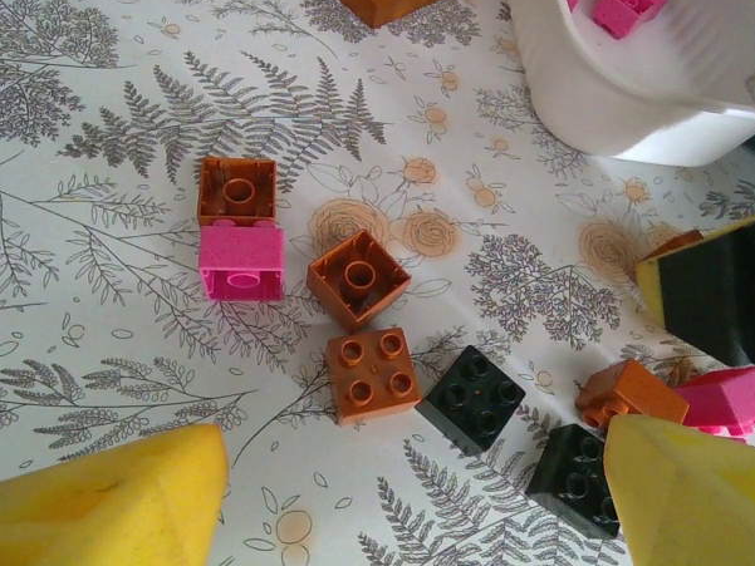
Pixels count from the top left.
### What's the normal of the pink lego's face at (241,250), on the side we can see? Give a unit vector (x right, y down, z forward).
x=0.15, y=-0.41, z=-0.90

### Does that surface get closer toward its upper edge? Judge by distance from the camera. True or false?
False.

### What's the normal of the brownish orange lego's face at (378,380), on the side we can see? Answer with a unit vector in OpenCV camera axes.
x=0.09, y=-0.46, z=-0.88

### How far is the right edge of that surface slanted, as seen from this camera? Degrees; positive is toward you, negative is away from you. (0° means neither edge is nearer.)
-5

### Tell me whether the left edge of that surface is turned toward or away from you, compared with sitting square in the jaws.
Toward.

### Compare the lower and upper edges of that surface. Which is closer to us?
Lower.

